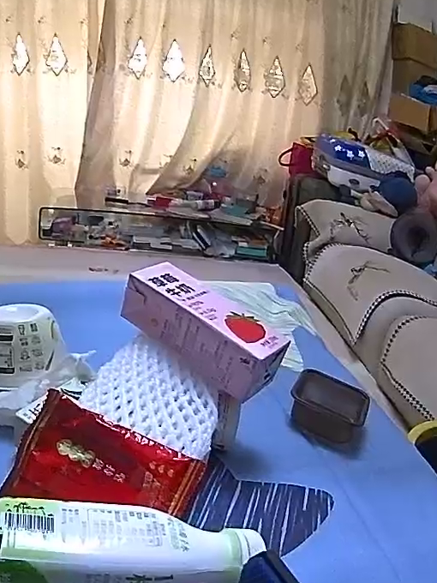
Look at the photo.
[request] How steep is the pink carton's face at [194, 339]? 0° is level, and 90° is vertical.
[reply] 87 degrees
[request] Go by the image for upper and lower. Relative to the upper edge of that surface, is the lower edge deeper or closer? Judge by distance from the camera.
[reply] deeper
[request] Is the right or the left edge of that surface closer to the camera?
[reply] right
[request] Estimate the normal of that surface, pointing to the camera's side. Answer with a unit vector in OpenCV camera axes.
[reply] (-0.52, 0.18, -0.84)
